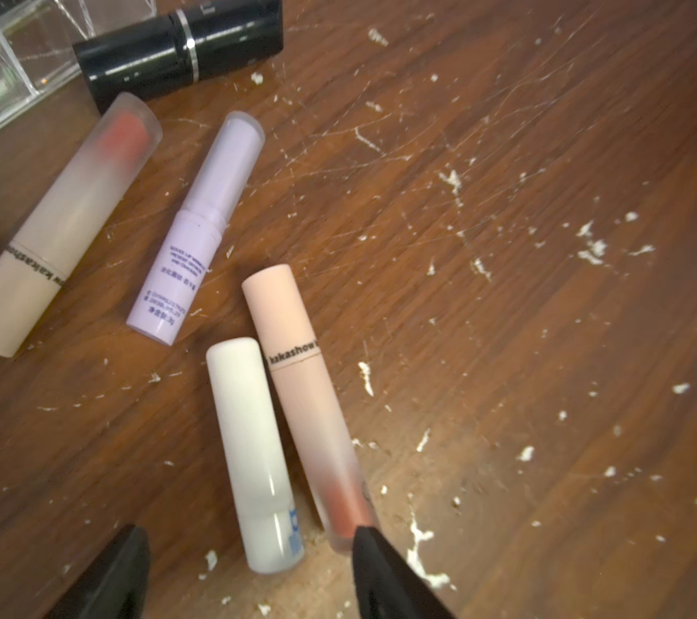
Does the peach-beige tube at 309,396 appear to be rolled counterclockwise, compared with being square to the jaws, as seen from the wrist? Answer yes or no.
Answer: yes
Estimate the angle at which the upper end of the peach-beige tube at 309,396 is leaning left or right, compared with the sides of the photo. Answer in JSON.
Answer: {"direction": "left", "degrees": 19}
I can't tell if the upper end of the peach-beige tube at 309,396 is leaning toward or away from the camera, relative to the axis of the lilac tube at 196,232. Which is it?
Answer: toward
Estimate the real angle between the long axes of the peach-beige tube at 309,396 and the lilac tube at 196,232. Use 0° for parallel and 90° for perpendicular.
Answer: 43°
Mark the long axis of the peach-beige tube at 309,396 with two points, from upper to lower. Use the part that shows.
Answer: 265,269 and 360,547
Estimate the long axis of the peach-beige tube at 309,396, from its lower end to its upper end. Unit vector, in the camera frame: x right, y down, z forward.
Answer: [-0.35, -0.94, 0.01]
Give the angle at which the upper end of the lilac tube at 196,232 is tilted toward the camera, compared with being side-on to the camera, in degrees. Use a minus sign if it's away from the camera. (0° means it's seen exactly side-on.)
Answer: -21
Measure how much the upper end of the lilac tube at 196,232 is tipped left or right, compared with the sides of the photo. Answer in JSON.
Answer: {"direction": "right", "degrees": 24}
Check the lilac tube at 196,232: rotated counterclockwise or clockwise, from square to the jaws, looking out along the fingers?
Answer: clockwise
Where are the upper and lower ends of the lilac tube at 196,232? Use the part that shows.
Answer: 248,114 and 150,337
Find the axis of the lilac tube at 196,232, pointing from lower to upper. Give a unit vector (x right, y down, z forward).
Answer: [0.32, -0.89, 0.31]
